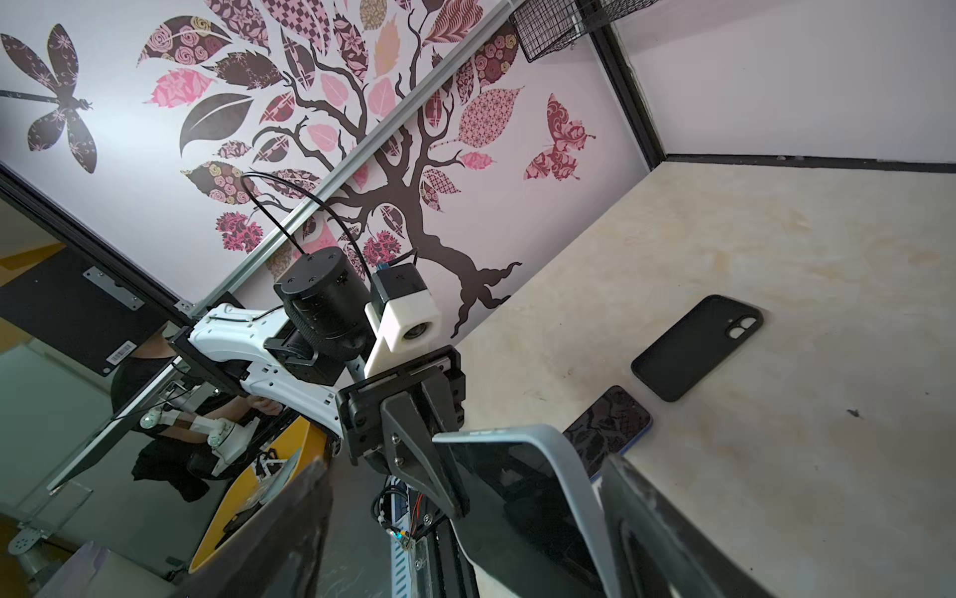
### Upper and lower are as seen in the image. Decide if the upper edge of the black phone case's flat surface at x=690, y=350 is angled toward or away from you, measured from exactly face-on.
Away

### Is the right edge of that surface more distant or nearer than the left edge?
Nearer

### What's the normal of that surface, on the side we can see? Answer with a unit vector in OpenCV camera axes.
(-0.59, -0.66, -0.47)

